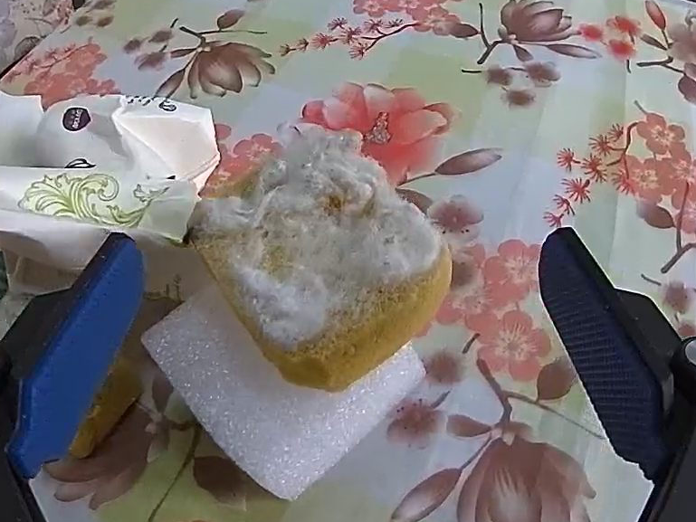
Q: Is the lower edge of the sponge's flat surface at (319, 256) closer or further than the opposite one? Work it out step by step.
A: Normal (right, down, forward): (-0.06, -0.43, -0.90)
Result: Closer.
